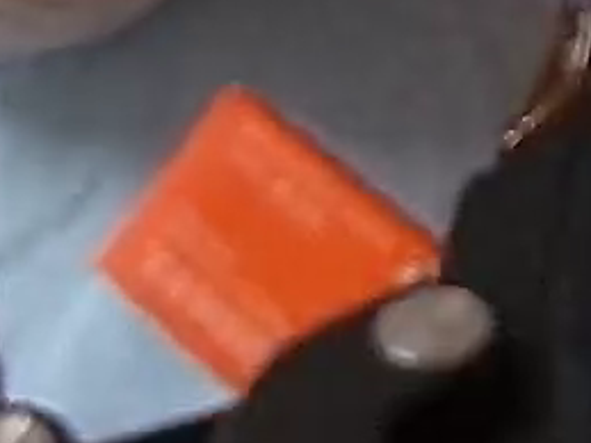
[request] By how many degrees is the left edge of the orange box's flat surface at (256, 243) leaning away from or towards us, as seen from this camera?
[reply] 20 deg away
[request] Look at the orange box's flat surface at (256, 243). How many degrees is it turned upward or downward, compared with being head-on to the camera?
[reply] 12 deg up
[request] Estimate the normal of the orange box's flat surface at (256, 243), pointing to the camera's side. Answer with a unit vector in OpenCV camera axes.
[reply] x=-0.32, y=-0.21, z=-0.93
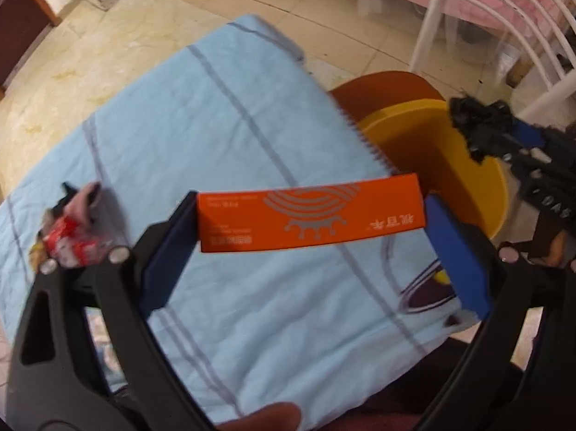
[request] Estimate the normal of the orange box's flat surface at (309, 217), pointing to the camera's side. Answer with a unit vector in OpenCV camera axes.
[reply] x=-0.01, y=-0.11, z=-0.99
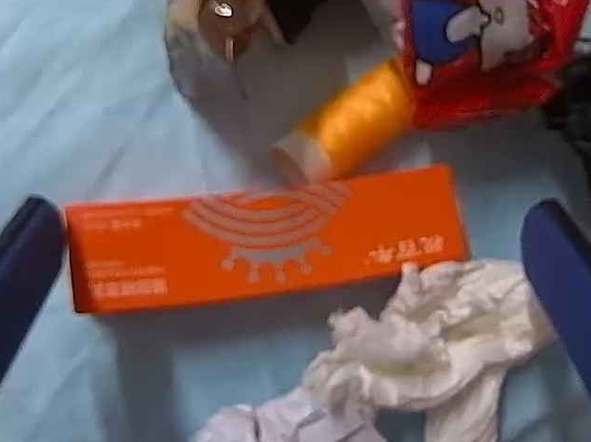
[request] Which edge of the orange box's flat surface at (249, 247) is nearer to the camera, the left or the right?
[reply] Left
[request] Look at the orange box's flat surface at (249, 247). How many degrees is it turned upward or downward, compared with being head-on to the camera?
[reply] 4 deg up
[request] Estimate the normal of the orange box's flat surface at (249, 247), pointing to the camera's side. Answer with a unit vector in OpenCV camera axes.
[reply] x=0.23, y=-0.12, z=-0.97
